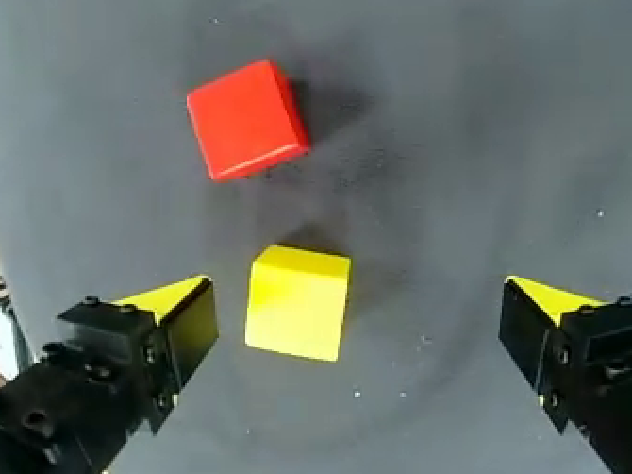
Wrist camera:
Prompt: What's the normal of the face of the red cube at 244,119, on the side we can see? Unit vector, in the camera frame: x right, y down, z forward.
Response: (-0.10, 0.17, -0.98)

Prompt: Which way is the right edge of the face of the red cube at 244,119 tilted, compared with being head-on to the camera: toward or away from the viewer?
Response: Toward.

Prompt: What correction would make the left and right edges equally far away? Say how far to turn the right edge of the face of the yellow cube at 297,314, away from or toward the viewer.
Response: Turn it away from the viewer by 8°.

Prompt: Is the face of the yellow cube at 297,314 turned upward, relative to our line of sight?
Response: No.

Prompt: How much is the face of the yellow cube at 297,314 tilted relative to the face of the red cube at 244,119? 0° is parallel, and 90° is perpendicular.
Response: 1°.

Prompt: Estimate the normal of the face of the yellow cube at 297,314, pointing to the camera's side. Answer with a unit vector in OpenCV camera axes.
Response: (-0.08, 0.17, -0.98)

